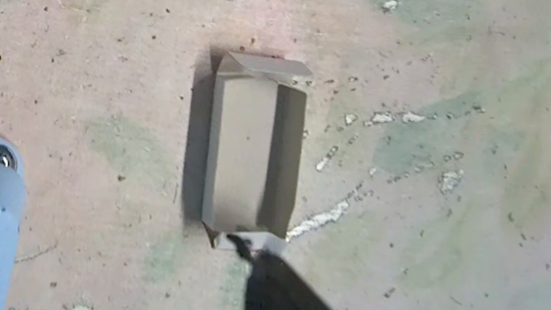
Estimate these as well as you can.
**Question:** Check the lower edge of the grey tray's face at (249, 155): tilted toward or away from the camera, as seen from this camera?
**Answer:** away from the camera

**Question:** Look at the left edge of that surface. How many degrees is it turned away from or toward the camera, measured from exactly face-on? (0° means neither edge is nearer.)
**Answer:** toward the camera by 25°

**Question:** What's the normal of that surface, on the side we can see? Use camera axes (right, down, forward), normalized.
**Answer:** [0.43, 0.32, -0.85]

